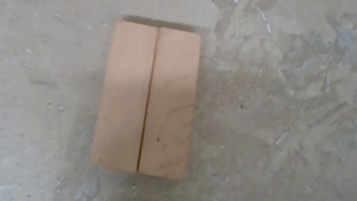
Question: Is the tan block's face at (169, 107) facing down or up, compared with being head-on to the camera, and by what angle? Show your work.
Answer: Normal (right, down, forward): [0.19, -0.14, -0.97]
Result: Up by 6°.

